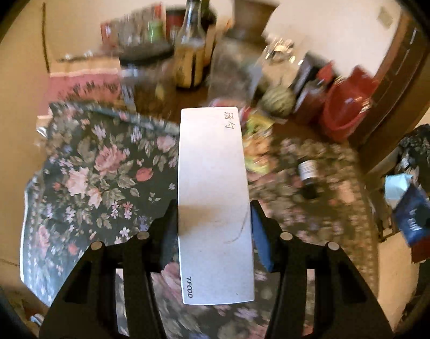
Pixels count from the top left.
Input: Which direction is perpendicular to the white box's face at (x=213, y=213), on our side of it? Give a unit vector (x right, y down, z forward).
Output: x=0.03, y=-0.32, z=-0.95
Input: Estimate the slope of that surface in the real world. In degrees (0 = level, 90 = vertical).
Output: 12 degrees
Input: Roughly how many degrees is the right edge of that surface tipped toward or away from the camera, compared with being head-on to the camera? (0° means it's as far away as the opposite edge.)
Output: 1 degree away
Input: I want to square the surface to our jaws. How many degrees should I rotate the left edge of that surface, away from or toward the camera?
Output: turn it 1 degree away from the camera
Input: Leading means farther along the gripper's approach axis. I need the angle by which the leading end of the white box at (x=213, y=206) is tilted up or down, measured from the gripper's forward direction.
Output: 54 degrees up
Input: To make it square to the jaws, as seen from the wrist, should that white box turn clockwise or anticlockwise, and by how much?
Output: turn it 3 degrees clockwise
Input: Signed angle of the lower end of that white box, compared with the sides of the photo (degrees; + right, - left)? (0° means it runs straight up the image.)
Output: 2
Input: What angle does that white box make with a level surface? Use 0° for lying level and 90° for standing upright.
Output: 11 degrees
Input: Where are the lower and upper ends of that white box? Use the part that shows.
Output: (x=217, y=304) and (x=210, y=107)
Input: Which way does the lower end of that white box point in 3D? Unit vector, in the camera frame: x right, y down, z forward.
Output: x=0.04, y=0.95, z=-0.31
